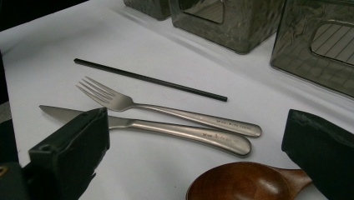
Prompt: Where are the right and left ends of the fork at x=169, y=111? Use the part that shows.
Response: x=261, y=131 and x=74, y=91

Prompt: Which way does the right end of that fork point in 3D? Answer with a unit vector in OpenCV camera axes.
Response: x=0.91, y=0.17, z=-0.37

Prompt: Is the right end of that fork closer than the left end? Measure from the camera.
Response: yes

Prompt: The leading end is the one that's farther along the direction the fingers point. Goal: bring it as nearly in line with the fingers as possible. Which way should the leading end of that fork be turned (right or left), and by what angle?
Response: turn it 66 degrees right

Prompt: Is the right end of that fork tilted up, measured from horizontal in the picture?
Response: no

